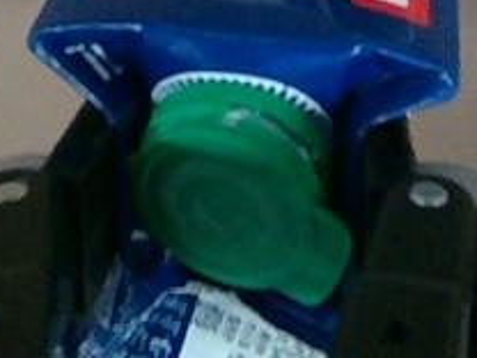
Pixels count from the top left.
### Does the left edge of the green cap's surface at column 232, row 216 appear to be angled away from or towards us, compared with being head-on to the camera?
Away

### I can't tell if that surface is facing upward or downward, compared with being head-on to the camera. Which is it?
Down

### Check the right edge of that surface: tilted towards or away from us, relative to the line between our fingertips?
Towards

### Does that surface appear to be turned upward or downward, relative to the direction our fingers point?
Down

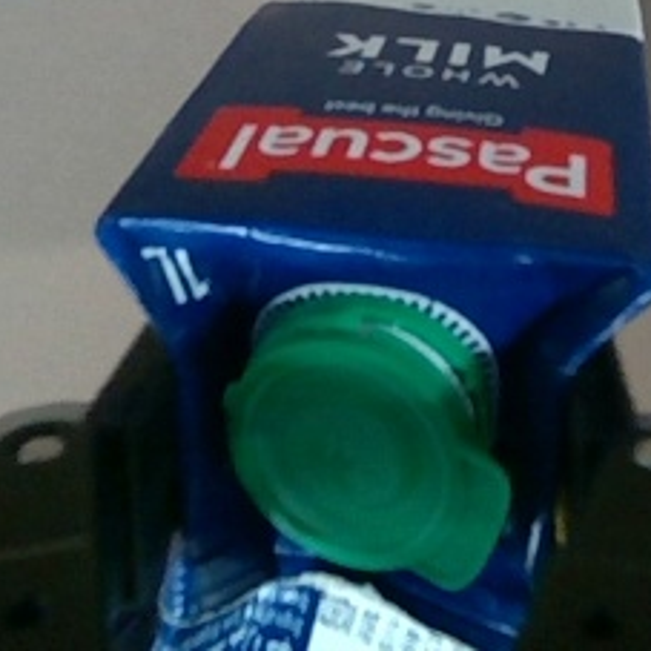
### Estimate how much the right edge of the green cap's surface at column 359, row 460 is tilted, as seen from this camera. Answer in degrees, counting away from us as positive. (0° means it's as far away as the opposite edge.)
-20

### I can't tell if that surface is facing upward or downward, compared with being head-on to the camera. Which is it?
Down

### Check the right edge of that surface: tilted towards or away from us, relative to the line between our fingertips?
Towards

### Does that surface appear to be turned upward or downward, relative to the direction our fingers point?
Down

